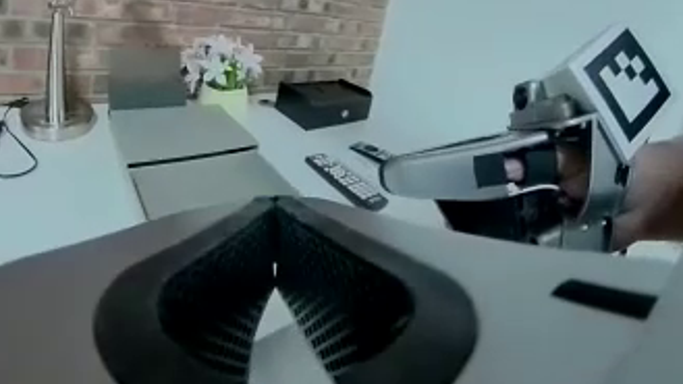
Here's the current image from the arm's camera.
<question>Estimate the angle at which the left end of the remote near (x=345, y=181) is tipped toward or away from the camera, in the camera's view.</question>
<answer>Away from the camera by 29 degrees.</answer>
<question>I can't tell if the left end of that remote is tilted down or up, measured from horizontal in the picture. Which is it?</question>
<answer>Up.</answer>
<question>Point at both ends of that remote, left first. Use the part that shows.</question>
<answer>(x=309, y=154) and (x=382, y=209)</answer>
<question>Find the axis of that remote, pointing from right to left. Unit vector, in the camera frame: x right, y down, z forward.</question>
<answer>(-0.69, -0.55, 0.47)</answer>
